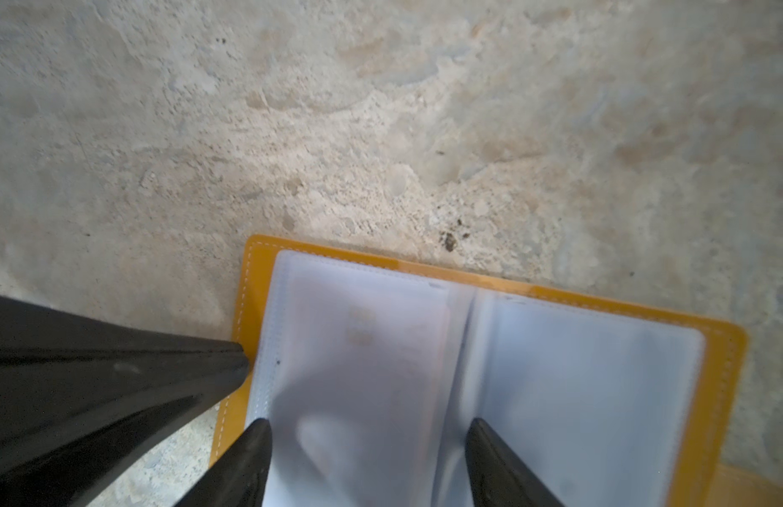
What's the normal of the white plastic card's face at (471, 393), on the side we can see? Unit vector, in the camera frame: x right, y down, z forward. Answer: x=-0.01, y=-0.08, z=-1.00
